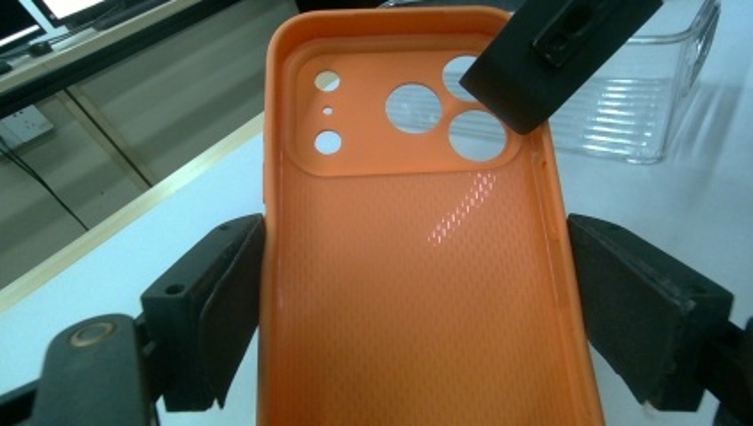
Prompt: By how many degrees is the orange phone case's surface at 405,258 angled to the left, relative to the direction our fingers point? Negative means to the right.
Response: 0

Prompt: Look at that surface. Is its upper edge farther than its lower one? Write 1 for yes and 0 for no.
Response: 1

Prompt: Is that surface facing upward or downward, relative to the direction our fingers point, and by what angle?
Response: 33 degrees up

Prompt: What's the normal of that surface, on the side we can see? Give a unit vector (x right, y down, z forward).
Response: x=0.00, y=-0.26, z=-0.97

